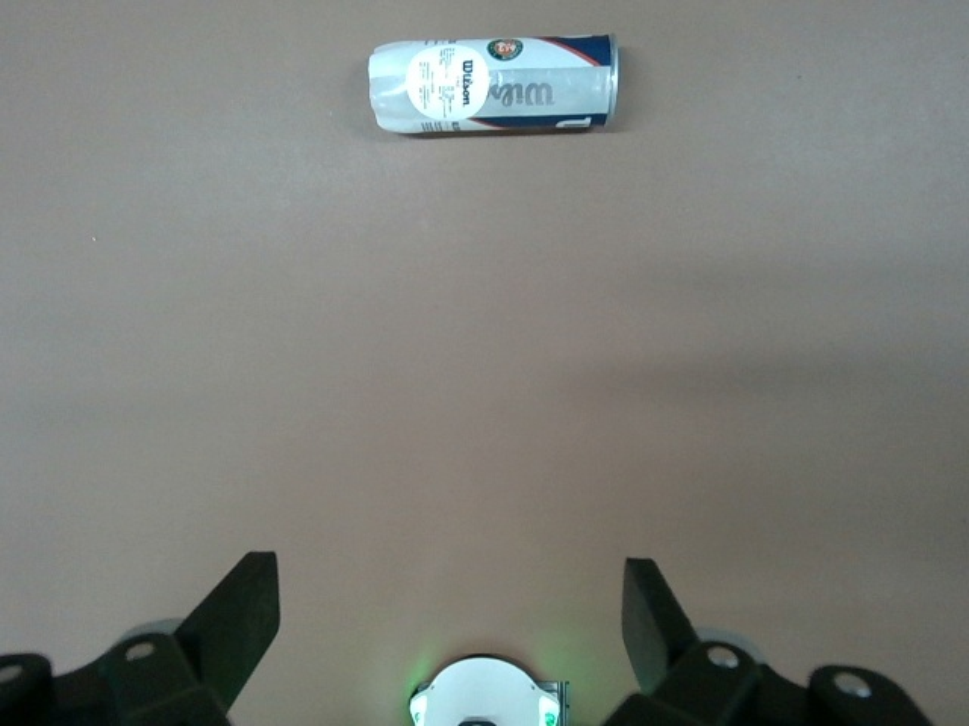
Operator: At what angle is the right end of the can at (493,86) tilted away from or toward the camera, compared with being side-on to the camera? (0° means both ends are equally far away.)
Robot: 1° toward.
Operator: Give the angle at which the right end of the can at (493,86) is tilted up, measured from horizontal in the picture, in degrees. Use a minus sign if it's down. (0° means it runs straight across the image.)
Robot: 1
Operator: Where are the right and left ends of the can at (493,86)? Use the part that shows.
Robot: (617,83) and (370,89)
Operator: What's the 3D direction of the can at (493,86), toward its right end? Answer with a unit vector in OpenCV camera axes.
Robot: [1.00, -0.01, -0.04]
